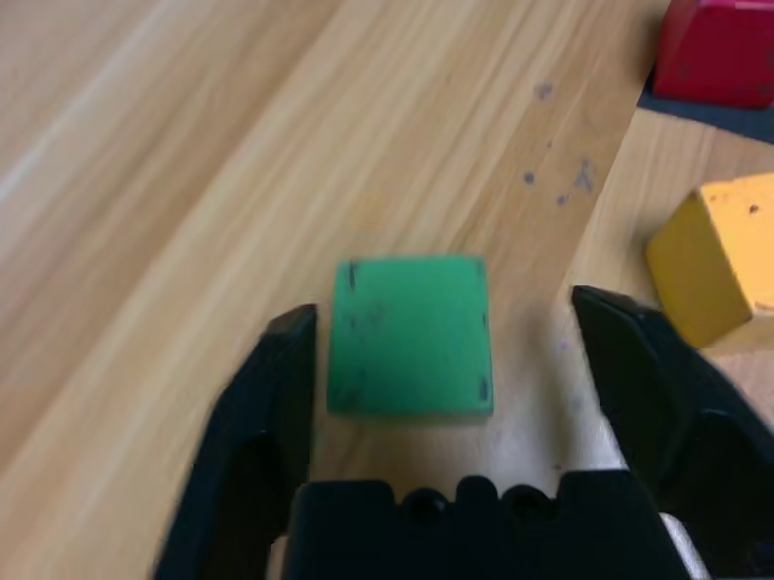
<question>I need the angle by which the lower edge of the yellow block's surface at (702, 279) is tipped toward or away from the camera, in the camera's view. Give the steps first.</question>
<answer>Normal (right, down, forward): (-1.00, 0.07, -0.03)
Result: 6 deg away</answer>
